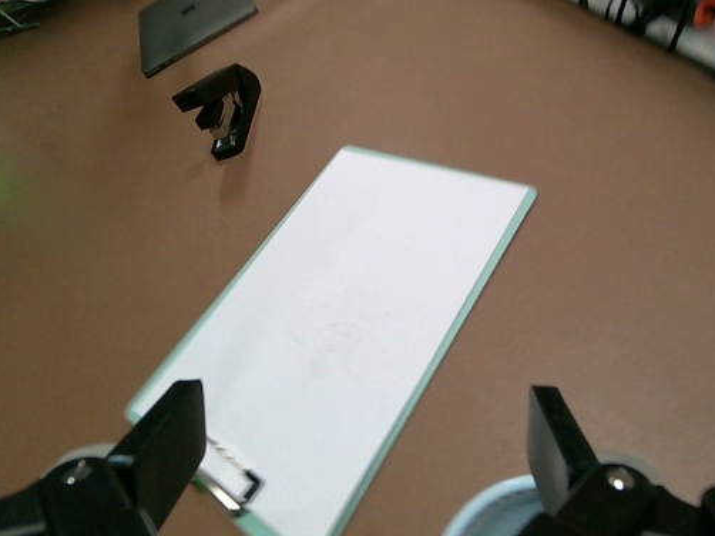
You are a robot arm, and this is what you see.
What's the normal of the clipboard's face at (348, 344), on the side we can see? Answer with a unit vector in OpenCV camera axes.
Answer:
x=-0.41, y=-0.56, z=-0.72
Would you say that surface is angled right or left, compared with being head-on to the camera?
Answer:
left
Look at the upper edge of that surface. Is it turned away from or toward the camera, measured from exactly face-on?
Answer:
away
